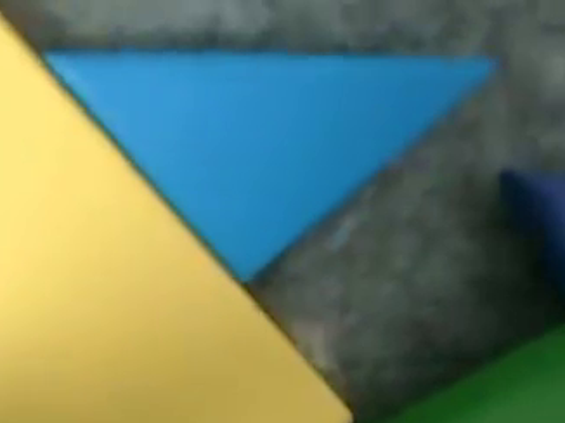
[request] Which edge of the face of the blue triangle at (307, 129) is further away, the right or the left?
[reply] Right.
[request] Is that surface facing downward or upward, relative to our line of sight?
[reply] Down.
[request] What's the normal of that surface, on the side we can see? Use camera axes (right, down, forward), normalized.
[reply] x=0.37, y=0.26, z=-0.89
